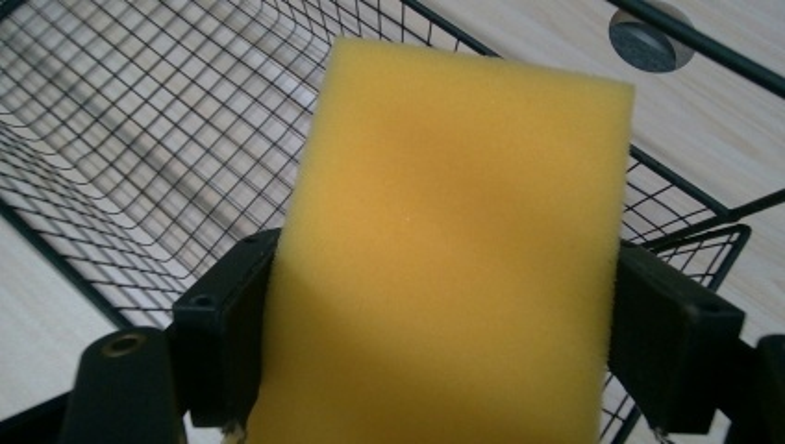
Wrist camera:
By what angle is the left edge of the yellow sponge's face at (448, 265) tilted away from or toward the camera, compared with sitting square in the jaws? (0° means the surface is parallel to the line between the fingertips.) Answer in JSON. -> {"direction": "away", "degrees": 3}
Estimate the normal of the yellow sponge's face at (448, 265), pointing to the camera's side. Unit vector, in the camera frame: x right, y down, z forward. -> [-0.04, -0.11, -0.99]
